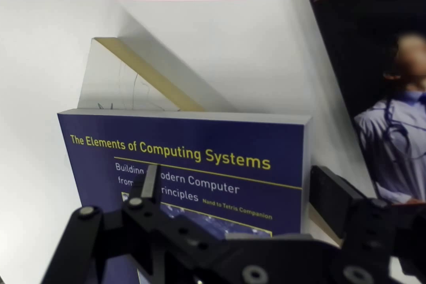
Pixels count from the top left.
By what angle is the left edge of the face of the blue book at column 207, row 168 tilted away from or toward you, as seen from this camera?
Away by 28 deg.
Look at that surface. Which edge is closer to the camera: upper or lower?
Upper.
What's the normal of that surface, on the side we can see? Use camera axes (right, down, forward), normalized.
x=-0.41, y=0.31, z=-0.86
